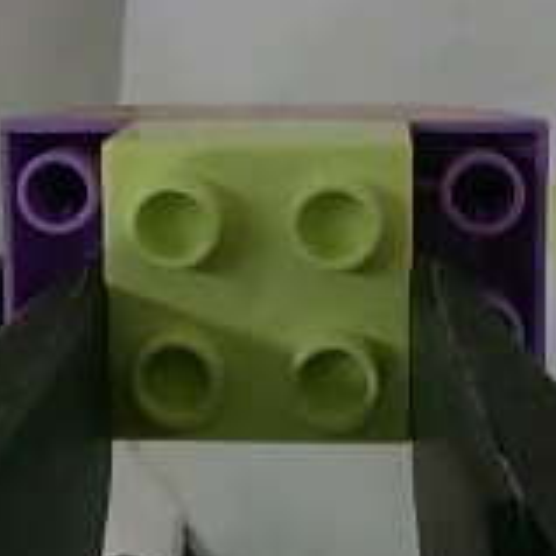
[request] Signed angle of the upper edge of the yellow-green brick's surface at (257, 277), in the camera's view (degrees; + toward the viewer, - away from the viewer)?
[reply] 15
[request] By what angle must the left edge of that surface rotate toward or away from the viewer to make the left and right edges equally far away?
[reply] turn it 3 deg toward the viewer
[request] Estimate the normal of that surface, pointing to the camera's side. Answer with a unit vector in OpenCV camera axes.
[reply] (-0.03, 0.26, -0.96)
